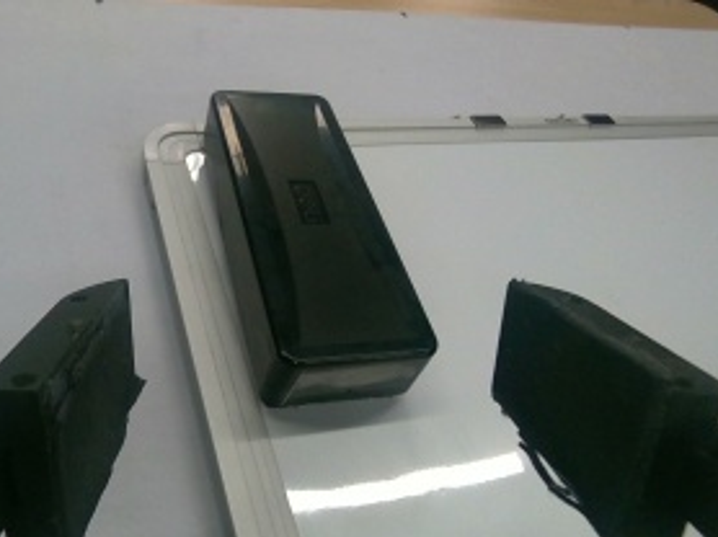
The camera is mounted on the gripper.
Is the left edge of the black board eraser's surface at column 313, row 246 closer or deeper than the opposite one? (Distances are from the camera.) closer
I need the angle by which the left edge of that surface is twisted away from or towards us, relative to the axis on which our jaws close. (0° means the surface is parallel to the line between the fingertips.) 9° towards us
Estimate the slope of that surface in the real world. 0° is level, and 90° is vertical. 0°
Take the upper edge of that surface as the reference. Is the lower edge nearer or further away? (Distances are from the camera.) nearer
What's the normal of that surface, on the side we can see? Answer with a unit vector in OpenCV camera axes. [0.29, -0.65, -0.70]
